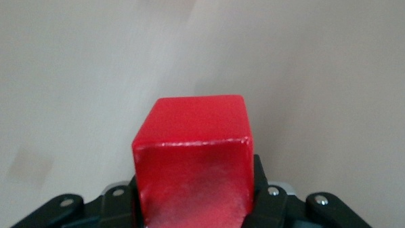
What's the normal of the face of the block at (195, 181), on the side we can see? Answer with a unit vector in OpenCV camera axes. (-0.05, 0.40, -0.92)
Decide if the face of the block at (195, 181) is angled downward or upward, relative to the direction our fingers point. down
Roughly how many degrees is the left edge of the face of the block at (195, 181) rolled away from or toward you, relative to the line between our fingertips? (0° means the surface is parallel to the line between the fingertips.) 1° toward
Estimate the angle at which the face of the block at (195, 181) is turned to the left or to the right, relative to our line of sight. 5° left
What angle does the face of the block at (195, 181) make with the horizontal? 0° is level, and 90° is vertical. 24°
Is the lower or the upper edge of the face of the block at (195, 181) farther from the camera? lower
